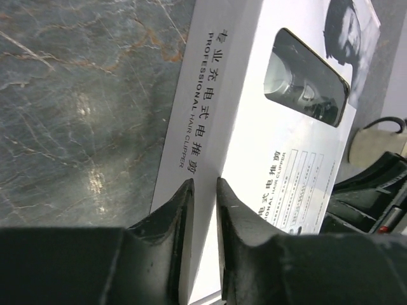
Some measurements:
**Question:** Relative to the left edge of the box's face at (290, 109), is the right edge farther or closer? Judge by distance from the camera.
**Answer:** Farther

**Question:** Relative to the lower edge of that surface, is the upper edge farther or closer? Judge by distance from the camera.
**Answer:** Closer

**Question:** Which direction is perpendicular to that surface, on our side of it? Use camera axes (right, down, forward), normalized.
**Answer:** [0.66, 0.25, -0.71]

